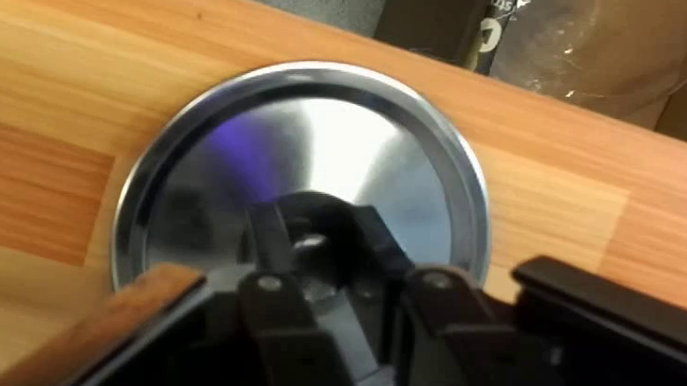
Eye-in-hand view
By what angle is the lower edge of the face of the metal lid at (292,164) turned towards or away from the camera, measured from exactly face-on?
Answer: 10 deg away from the camera
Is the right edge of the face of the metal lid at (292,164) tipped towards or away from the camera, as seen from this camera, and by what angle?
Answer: 10 deg away from the camera
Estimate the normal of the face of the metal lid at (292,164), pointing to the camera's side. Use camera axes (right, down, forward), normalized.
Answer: (0.24, 0.21, -0.95)
